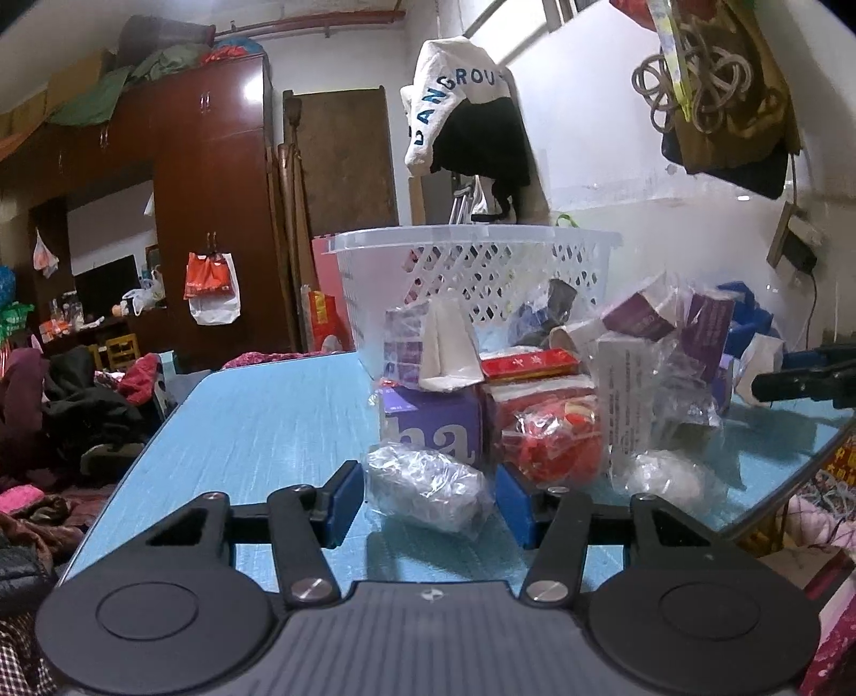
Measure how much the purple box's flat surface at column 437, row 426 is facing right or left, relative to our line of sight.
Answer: Right by 9 deg.
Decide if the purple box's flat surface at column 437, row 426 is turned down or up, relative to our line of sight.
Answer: Down.
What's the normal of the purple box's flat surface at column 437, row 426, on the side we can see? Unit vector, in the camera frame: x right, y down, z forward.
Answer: x=0.13, y=0.23, z=-0.97
